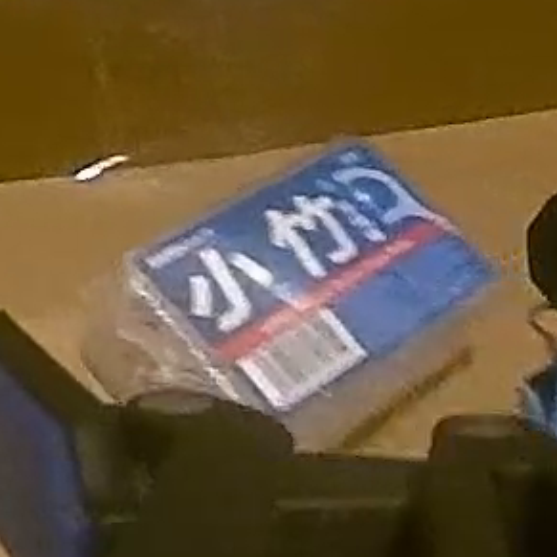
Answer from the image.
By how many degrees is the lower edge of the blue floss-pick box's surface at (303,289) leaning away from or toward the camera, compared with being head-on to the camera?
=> toward the camera by 40 deg
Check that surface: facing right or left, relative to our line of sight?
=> right
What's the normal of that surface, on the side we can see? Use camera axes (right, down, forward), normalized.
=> x=0.34, y=-0.61, z=-0.72
